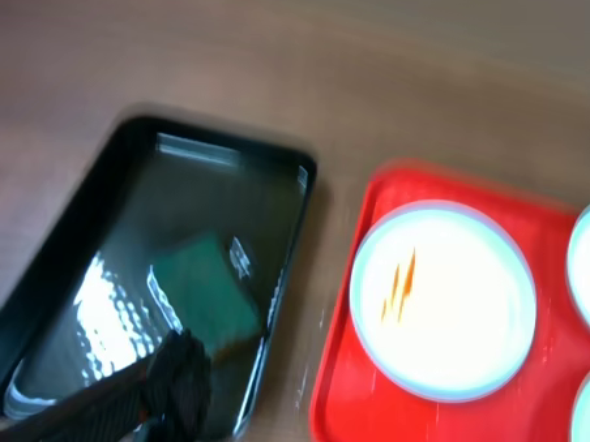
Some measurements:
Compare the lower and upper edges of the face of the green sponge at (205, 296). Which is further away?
Upper
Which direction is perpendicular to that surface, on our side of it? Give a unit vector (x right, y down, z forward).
[-0.06, -0.42, -0.91]
